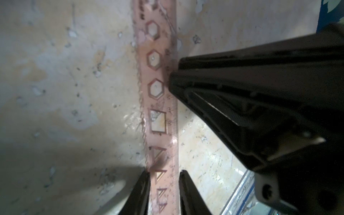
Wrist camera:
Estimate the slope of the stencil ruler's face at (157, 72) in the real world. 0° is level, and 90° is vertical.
0°
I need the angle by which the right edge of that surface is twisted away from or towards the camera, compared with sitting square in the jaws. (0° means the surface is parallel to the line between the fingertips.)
away by 33°
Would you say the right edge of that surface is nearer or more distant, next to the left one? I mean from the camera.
more distant
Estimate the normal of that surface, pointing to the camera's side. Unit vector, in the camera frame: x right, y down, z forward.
x=0.58, y=0.20, z=-0.79
